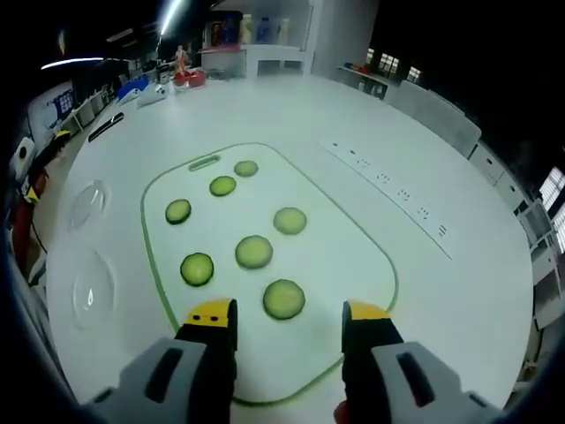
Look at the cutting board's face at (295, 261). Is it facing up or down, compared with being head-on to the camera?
up
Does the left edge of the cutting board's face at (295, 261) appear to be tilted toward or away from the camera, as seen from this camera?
toward
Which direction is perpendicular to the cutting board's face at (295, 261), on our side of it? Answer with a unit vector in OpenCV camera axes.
x=0.08, y=-0.62, z=-0.78
